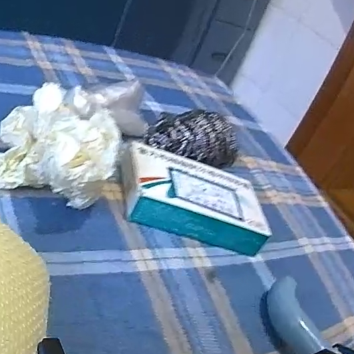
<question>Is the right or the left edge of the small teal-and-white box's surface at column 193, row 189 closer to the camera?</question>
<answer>left</answer>
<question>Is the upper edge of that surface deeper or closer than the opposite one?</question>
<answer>deeper</answer>
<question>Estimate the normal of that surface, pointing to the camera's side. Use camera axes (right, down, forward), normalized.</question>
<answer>x=0.45, y=-0.74, z=-0.50</answer>
